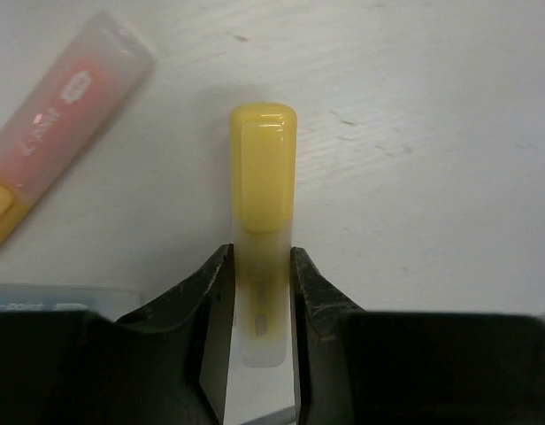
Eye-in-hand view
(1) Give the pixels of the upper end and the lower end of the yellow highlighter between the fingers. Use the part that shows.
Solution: <261, 103> and <263, 367>
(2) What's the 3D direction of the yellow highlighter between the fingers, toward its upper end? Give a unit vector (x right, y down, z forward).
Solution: x=0.00, y=-0.90, z=-0.43
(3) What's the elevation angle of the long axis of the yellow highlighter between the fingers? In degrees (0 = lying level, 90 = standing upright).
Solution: 5°
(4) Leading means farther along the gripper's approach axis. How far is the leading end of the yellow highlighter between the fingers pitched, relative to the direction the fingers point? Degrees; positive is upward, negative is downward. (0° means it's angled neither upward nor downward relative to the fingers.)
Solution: 65
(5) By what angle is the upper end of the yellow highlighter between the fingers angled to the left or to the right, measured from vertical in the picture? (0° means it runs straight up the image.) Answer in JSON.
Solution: {"direction": "left", "degrees": 1}
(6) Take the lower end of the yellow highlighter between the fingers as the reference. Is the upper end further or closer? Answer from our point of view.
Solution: closer
